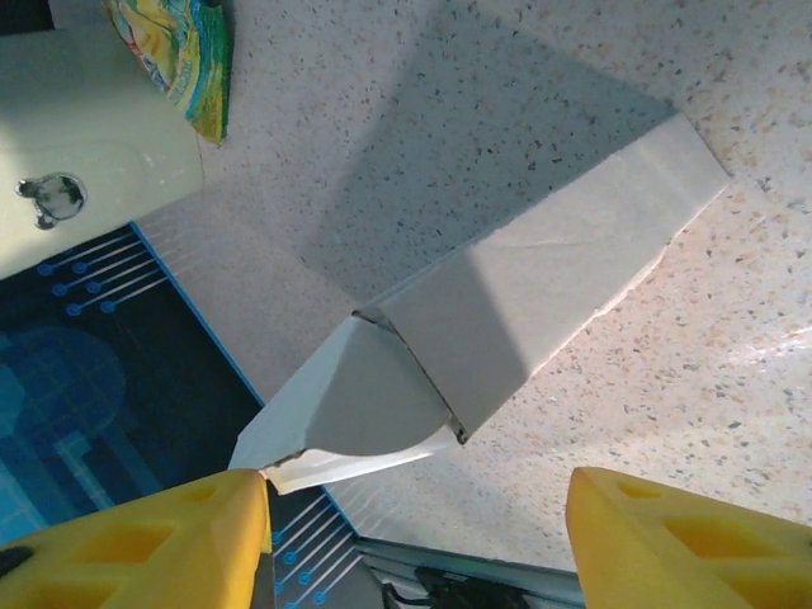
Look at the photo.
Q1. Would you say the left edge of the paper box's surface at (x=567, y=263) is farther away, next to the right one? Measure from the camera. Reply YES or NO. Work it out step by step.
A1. Normal (right, down, forward): (0.46, -0.24, -0.85)
Result: NO

